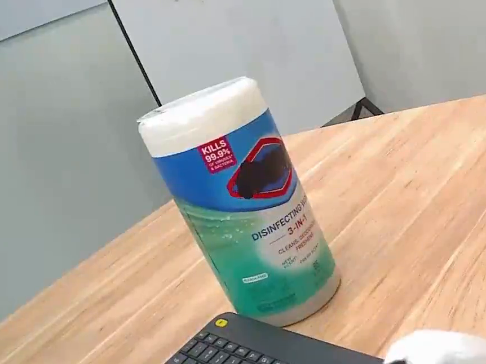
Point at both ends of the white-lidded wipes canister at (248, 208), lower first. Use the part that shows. (303, 317) and (191, 92)
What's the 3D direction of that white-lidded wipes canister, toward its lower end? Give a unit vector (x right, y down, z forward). [0.41, 0.87, 0.26]
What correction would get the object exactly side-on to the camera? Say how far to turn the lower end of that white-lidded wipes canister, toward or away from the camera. Turn it 19 degrees toward the camera
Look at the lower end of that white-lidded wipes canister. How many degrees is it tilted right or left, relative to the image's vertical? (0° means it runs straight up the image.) 26 degrees right
